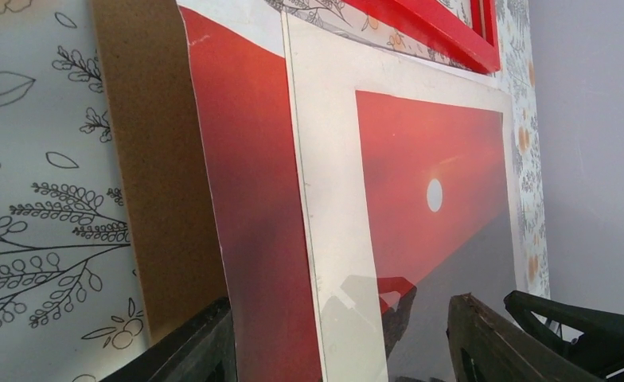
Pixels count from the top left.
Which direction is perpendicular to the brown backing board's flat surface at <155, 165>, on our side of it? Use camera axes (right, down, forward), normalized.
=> (0.71, -0.06, -0.70)
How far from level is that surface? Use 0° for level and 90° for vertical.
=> 1°.
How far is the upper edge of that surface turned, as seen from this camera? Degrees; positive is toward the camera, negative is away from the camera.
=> -7
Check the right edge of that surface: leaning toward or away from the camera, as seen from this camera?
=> Away from the camera.
